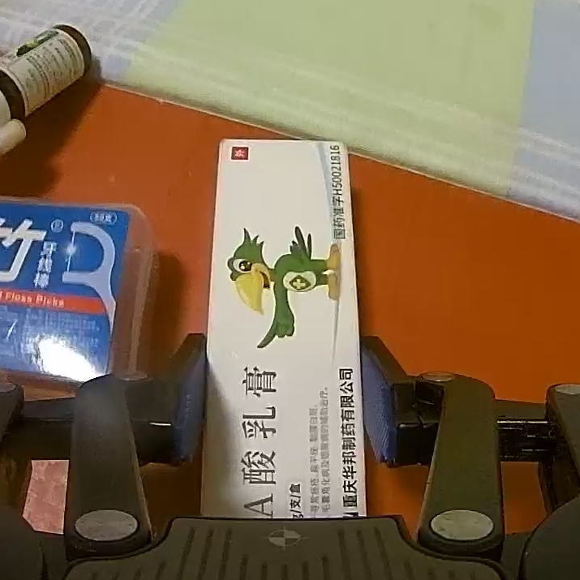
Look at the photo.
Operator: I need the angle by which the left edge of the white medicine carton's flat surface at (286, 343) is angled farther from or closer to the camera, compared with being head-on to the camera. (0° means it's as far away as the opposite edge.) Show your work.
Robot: Normal (right, down, forward): (-0.01, -0.39, -0.92)
Result: 1° farther.
